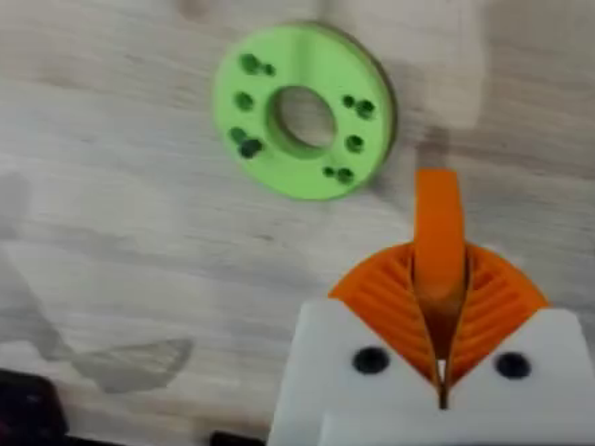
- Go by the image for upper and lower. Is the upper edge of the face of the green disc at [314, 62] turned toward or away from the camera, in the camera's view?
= Toward.
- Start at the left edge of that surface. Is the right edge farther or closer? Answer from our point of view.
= Closer.
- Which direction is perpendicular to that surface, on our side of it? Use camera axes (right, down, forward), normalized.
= x=-0.30, y=0.50, z=-0.82
